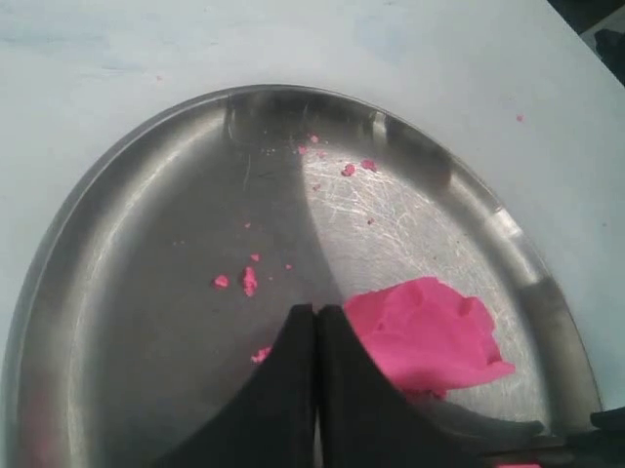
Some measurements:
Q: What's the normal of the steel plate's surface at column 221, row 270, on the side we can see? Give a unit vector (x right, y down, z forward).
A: x=0.49, y=-0.39, z=-0.78
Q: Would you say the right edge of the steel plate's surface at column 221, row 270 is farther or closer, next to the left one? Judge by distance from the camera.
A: Farther
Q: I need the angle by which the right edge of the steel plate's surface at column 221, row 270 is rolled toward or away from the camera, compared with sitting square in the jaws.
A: 29 deg away
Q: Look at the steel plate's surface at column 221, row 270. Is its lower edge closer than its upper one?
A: Yes
